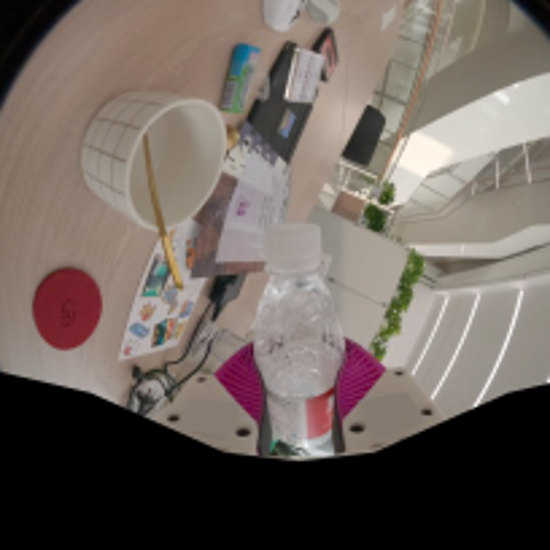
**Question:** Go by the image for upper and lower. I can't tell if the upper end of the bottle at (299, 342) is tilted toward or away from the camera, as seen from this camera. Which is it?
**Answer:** Toward.

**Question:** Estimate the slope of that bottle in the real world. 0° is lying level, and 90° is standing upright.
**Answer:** 26°.

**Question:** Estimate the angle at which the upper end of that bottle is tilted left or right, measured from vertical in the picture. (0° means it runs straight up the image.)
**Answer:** Left by 3°.

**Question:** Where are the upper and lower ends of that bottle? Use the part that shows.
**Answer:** (293, 224) and (305, 455)

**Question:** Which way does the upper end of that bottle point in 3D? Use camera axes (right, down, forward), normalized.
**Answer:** (-0.05, -0.99, -0.13)

